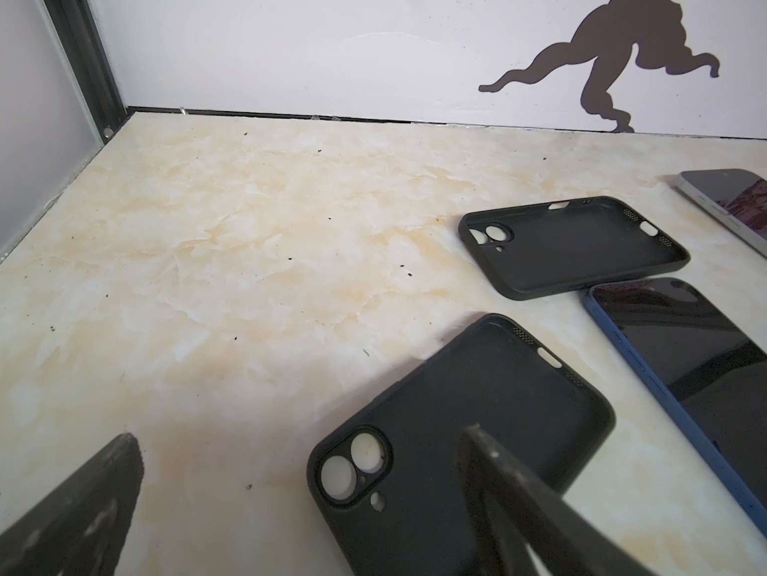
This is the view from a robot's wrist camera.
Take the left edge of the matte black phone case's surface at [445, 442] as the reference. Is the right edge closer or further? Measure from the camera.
Further.

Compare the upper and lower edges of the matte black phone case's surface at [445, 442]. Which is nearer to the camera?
The lower edge.

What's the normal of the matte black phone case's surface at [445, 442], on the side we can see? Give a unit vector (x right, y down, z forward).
[0.19, -0.62, -0.76]

